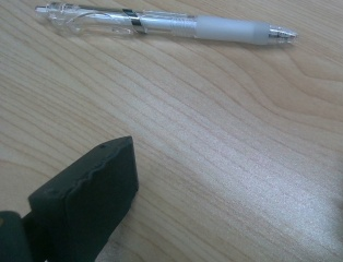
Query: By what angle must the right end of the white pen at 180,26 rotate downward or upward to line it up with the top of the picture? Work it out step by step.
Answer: Ends: right 296,35; left 36,14
Result: Turn it upward by 5°.
